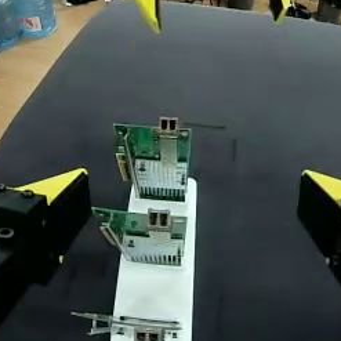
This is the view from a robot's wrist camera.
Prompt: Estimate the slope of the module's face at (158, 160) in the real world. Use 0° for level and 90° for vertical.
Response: 88°

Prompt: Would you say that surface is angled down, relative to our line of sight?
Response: yes

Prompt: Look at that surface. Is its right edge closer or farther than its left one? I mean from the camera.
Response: closer

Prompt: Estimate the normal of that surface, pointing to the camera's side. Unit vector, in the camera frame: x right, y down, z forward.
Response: x=-0.09, y=0.85, z=-0.53

